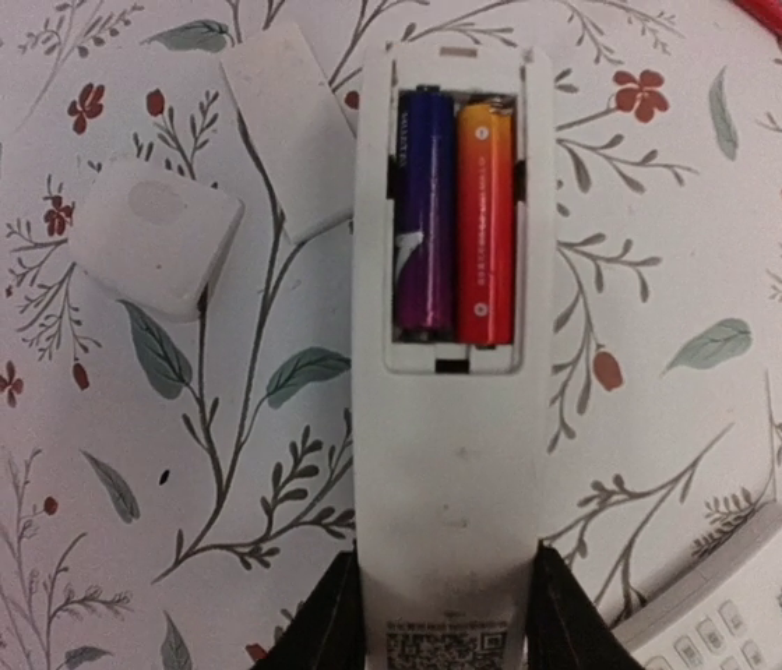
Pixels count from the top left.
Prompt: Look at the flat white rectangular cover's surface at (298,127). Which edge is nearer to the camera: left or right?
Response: right

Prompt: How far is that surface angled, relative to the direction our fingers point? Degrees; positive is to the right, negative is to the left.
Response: 3

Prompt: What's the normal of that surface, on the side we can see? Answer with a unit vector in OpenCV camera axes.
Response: [-0.07, 0.03, -1.00]

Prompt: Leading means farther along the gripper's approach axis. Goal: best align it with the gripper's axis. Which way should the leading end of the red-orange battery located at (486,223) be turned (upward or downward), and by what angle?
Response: turn it 68 degrees down

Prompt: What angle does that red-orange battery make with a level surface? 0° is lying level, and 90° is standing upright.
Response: 3 degrees

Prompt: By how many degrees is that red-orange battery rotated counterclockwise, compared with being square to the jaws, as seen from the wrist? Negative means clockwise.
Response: 0

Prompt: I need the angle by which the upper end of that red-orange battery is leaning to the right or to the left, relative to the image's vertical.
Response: 0 degrees

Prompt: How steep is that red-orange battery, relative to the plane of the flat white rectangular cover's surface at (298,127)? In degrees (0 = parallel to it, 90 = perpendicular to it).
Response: 3 degrees

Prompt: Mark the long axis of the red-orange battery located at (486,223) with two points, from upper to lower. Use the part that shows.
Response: (484,99) and (485,347)

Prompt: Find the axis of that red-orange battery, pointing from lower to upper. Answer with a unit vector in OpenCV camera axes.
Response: [0.00, -1.00, -0.08]

